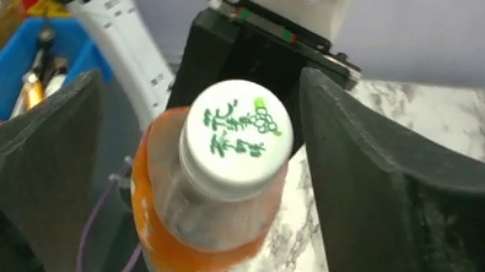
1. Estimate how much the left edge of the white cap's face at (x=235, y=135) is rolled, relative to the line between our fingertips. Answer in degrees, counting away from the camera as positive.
-7
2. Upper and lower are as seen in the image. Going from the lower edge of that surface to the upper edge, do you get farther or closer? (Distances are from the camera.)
Farther
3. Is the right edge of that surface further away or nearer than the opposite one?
Further away
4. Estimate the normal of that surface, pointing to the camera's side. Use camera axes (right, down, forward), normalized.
(0.15, -0.35, -0.92)
